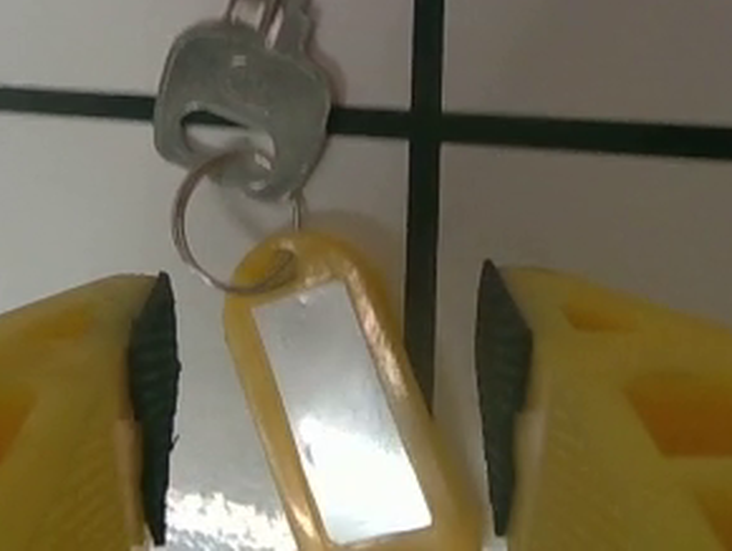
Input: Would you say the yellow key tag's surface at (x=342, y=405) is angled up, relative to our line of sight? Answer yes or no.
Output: No
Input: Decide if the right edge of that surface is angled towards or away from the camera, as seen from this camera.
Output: Towards
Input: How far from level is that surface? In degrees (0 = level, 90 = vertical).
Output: 0°
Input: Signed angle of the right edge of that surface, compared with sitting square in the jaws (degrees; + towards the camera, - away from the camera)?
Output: 19
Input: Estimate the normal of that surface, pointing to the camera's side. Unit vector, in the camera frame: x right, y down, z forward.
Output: (-0.29, 0.17, -0.94)
